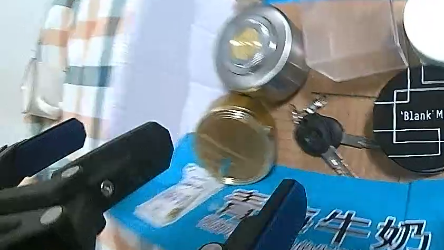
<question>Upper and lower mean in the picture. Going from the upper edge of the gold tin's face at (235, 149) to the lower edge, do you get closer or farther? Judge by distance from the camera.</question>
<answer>Farther.</answer>
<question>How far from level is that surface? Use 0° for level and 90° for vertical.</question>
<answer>37 degrees.</answer>
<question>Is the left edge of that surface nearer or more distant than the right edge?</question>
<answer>More distant.</answer>
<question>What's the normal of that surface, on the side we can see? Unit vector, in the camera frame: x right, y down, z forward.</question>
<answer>x=-0.27, y=0.42, z=-0.86</answer>
